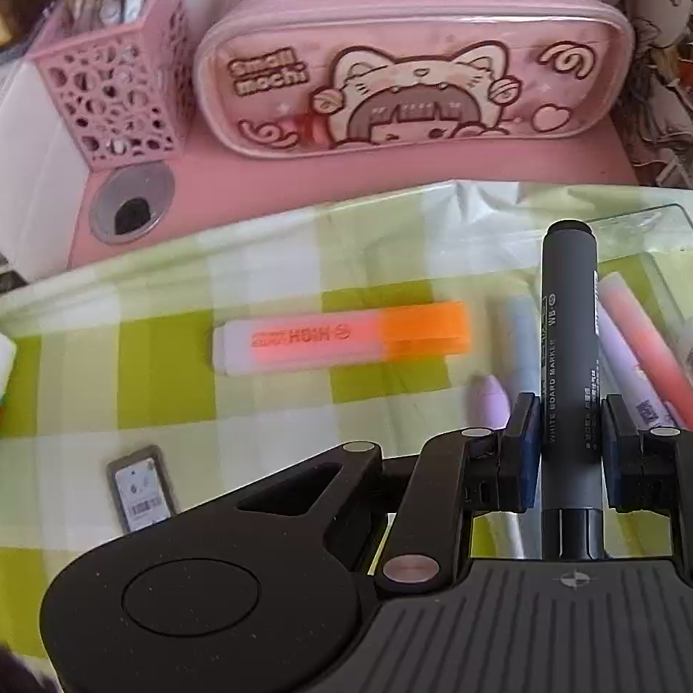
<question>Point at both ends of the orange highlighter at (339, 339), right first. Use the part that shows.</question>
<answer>(469, 323) and (211, 353)</answer>
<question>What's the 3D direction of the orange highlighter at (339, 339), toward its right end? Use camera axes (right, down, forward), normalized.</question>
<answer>x=0.99, y=-0.12, z=-0.07</answer>
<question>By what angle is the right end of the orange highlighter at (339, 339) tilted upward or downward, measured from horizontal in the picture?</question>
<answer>upward by 7°</answer>
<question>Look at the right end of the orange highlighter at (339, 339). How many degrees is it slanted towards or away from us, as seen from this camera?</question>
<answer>towards us by 5°</answer>
